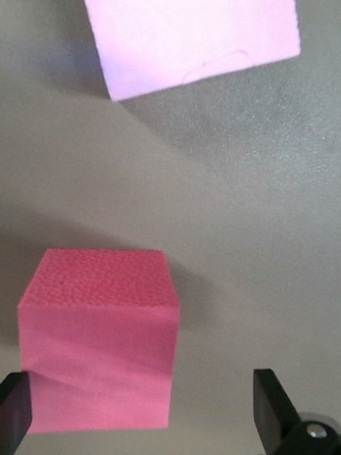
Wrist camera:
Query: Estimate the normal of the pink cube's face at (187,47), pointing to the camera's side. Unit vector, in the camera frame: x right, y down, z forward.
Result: [0.12, 0.34, -0.93]
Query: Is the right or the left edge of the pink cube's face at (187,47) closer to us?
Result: the left edge
